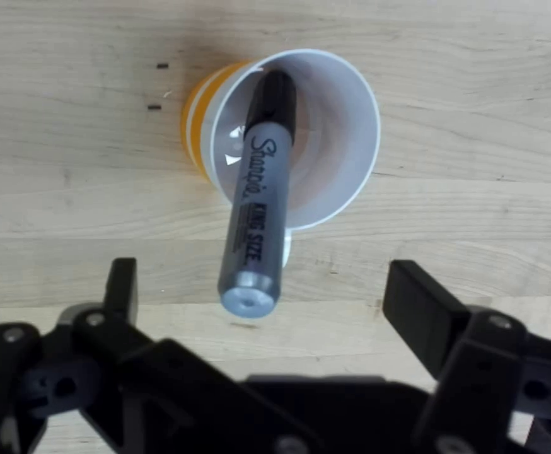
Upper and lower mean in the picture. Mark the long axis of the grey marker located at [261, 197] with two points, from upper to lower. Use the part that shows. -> [276, 70] and [247, 317]
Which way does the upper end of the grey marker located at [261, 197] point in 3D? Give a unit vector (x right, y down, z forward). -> [0.06, -0.73, 0.68]
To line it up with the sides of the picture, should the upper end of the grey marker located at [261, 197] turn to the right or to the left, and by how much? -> Turn it 7° to the left.
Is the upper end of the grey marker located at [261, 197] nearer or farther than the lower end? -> Farther.
